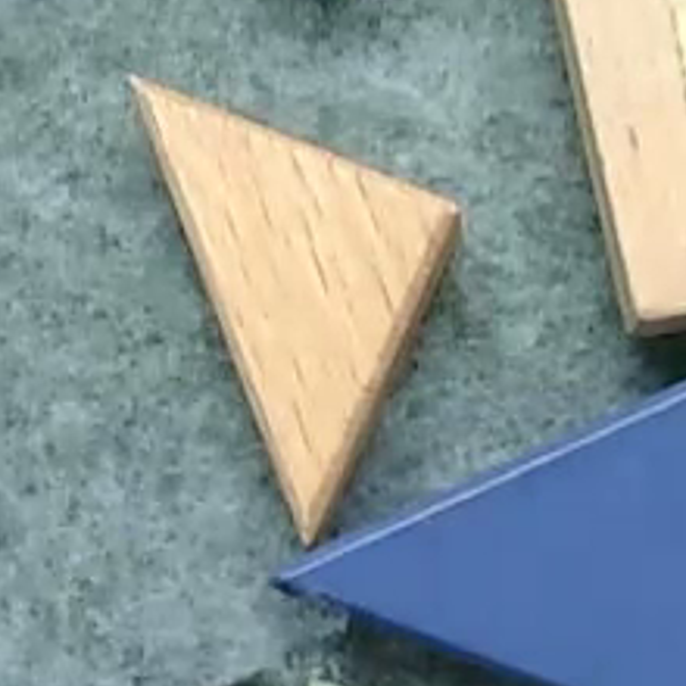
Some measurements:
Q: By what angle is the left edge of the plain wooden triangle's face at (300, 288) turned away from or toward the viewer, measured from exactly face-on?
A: 4° away from the viewer
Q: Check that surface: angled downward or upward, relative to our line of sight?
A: Upward
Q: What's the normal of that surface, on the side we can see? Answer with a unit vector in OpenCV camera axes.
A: (-0.04, -0.16, -0.99)
